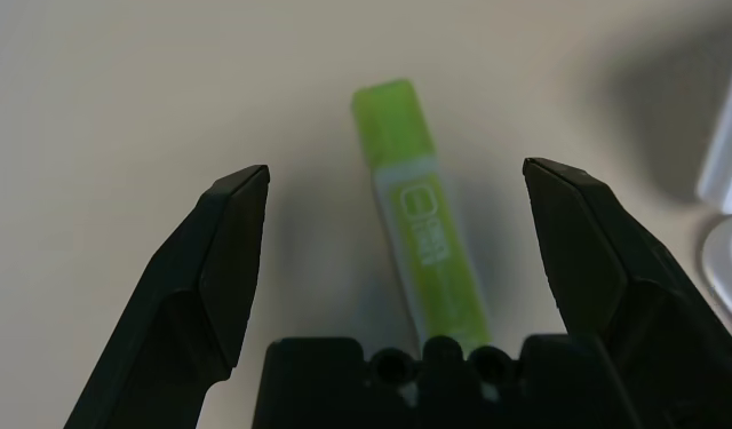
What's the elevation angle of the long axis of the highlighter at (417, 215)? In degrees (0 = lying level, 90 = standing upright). 1°
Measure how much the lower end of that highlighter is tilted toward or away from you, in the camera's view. 15° toward me
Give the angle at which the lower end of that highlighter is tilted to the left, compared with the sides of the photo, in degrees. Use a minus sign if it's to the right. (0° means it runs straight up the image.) -17
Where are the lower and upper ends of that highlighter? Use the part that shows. (461, 356) and (376, 84)
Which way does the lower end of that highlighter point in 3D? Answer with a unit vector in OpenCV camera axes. (0.25, 0.93, -0.26)
